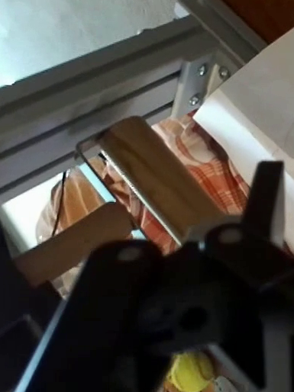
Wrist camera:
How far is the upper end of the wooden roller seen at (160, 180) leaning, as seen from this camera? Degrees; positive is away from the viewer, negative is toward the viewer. 18
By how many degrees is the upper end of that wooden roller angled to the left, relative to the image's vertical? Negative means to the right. 40
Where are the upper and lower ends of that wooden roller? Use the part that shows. (113, 124) and (205, 235)
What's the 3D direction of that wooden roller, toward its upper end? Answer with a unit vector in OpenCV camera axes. x=-0.59, y=-0.75, z=0.30
